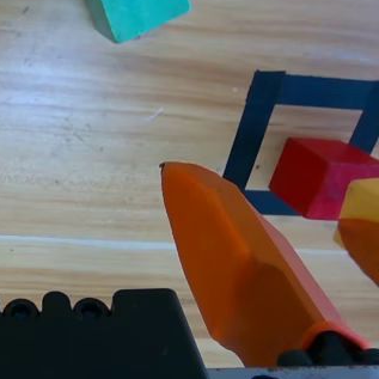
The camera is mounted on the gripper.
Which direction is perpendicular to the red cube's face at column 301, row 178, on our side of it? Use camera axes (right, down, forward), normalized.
(-0.88, -0.04, -0.48)
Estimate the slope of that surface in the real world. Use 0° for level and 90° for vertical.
89°
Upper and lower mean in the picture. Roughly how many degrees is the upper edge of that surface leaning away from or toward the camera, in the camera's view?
4° away from the camera
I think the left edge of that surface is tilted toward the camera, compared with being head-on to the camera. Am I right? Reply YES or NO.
NO
